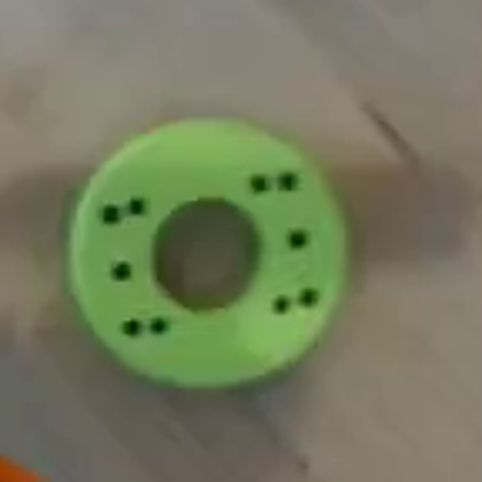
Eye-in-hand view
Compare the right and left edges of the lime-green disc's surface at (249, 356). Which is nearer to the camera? The left edge
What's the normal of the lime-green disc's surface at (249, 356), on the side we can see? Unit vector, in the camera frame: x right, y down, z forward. x=0.18, y=0.03, z=-0.98
